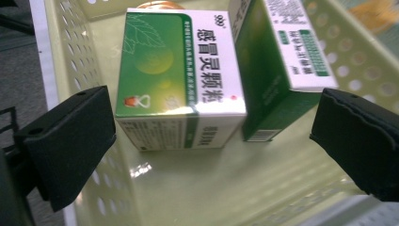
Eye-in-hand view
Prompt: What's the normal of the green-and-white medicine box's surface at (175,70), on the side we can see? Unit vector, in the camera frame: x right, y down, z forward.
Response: x=0.09, y=-0.41, z=-0.91

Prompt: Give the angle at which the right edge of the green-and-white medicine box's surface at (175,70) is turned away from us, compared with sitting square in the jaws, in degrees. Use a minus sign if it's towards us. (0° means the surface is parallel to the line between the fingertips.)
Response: 5

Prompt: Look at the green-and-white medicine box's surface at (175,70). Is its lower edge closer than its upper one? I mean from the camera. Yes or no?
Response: Yes.

